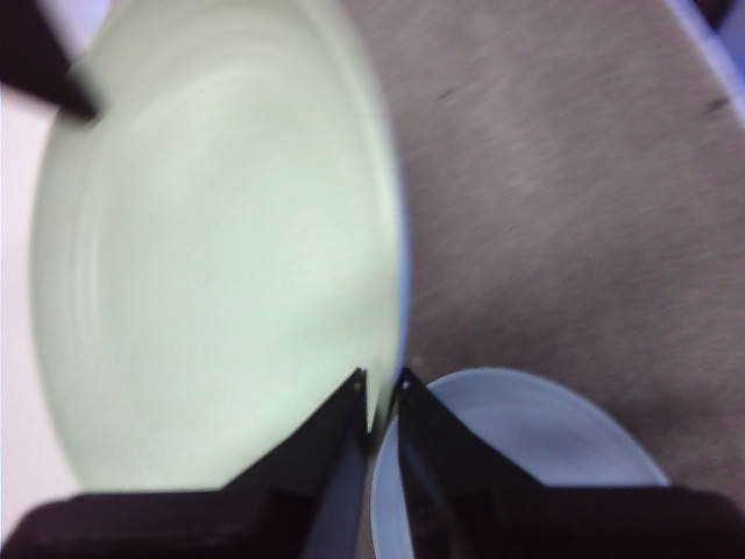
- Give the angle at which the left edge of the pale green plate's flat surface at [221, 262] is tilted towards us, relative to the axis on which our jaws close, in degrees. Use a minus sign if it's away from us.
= -25
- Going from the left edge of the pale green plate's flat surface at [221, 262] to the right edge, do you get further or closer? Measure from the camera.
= closer
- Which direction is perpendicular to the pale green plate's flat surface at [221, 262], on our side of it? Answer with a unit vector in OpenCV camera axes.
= x=-0.44, y=0.01, z=-0.90
